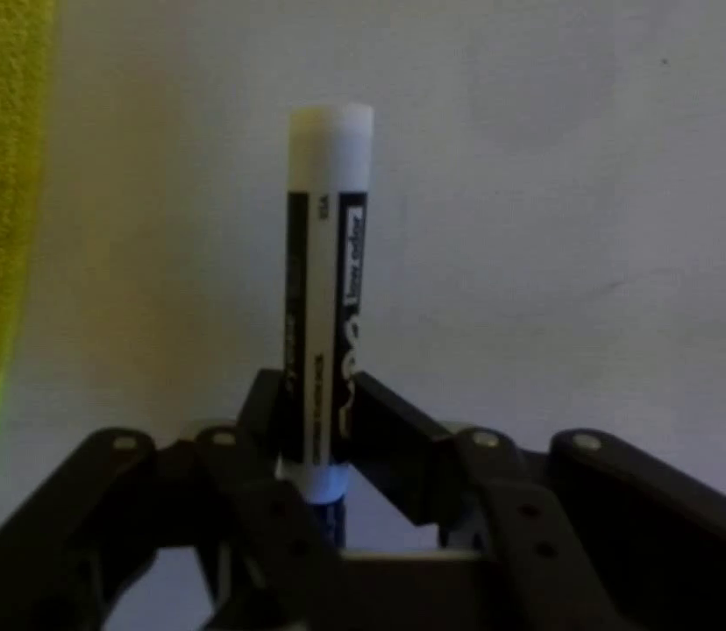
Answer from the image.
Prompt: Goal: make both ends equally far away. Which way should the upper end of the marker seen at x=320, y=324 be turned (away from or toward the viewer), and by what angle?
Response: turn it away from the viewer by 17°

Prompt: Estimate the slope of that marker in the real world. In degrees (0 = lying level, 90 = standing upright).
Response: 4°

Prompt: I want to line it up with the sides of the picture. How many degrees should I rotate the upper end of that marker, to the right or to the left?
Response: turn it left by 2°

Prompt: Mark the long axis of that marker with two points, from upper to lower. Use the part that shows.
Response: x=329, y=105 and x=311, y=543

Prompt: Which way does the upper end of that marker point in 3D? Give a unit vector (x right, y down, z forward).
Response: (0.05, -0.97, -0.25)

